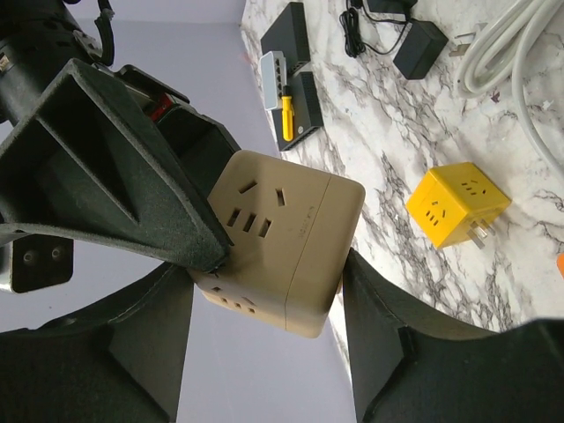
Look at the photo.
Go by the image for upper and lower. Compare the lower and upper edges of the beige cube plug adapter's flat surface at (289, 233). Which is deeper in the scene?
upper
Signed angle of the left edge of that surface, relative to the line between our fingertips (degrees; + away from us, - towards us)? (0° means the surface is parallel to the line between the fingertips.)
5
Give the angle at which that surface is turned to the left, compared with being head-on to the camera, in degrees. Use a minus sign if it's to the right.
4
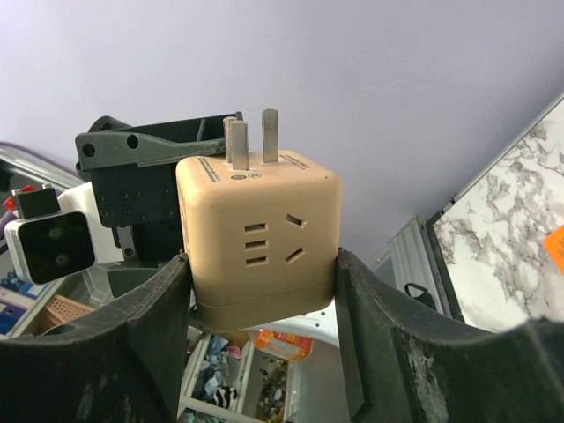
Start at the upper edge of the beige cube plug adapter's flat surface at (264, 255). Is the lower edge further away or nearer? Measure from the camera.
further away
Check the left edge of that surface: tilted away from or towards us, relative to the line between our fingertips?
towards
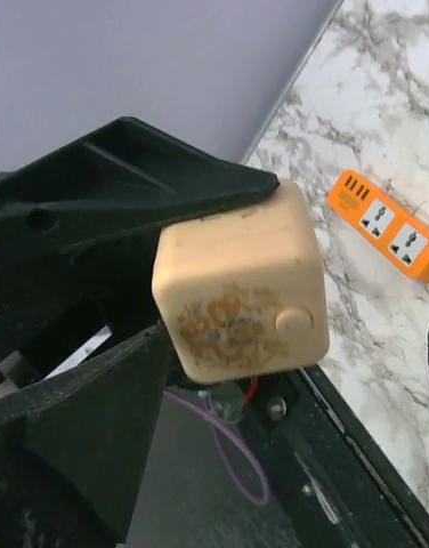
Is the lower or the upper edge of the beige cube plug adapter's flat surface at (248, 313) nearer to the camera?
upper
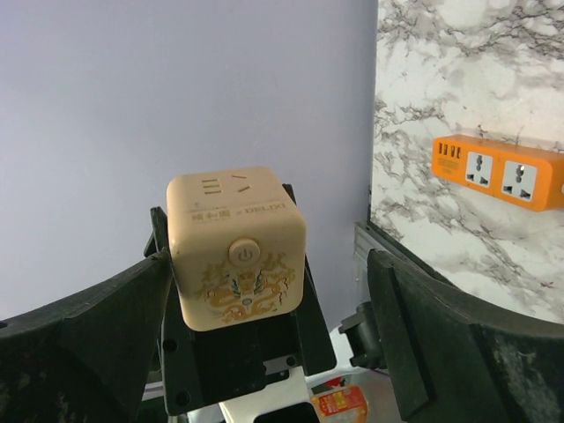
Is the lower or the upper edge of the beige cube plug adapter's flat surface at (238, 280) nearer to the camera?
upper
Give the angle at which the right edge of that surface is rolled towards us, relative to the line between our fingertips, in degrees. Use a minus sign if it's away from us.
-17
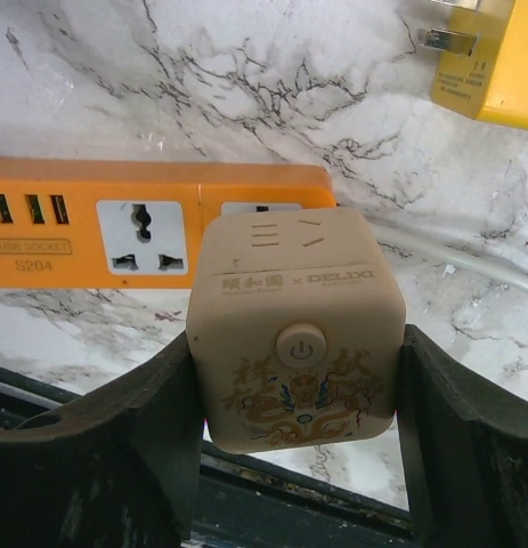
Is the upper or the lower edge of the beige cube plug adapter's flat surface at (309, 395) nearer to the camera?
upper
